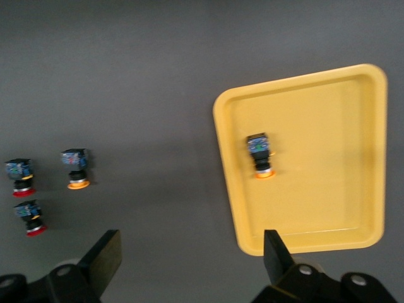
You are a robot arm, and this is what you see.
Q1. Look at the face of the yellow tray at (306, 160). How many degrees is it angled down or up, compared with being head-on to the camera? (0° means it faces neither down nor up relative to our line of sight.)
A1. down by 21°

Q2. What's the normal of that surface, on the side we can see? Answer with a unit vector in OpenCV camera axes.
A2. [-0.14, 0.32, -0.94]

